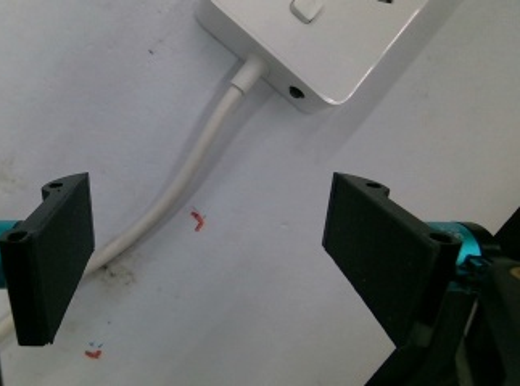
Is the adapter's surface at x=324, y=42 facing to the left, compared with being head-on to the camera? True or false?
False.

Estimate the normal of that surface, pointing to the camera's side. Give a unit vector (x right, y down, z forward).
[0.29, 0.07, -0.96]

